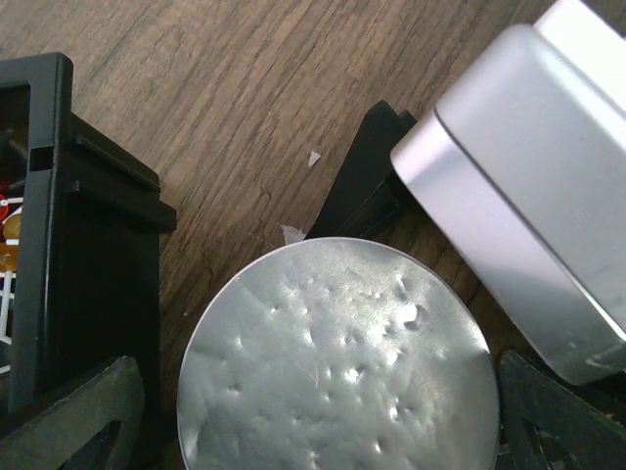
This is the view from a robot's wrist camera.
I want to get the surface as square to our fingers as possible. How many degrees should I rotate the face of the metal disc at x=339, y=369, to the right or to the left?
turn it to the right by 7 degrees
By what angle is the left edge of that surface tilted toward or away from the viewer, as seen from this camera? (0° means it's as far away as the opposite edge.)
away from the viewer by 3 degrees
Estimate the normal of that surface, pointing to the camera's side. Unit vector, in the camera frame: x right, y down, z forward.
[-0.11, -0.26, -0.96]
